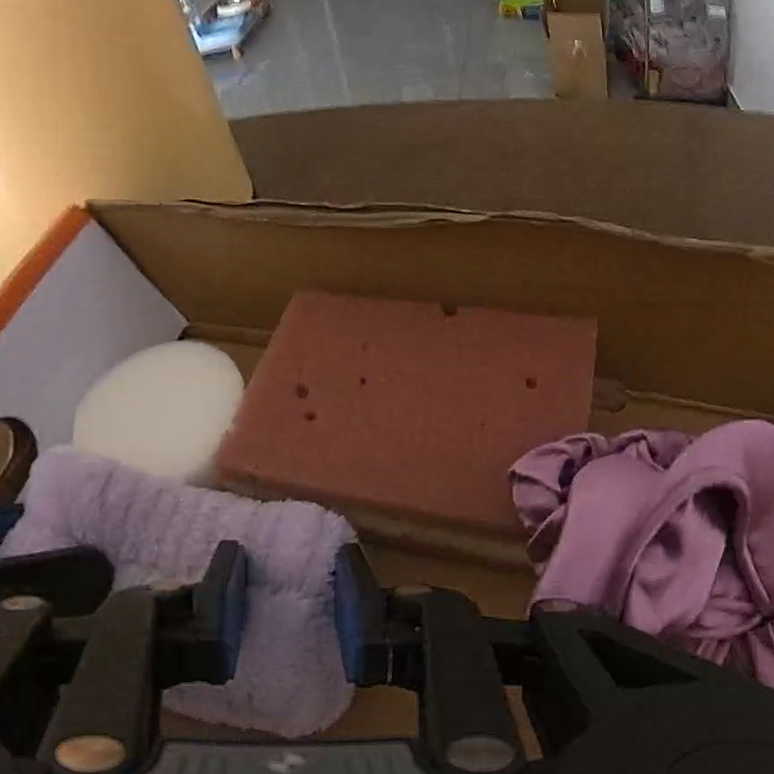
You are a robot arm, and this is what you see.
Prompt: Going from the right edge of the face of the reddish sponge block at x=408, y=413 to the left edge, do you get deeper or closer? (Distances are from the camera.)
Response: deeper

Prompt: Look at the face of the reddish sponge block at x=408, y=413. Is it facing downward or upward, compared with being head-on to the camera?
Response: up

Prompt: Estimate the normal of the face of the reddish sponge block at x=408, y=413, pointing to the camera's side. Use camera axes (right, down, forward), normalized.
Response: (-0.16, -0.58, -0.80)

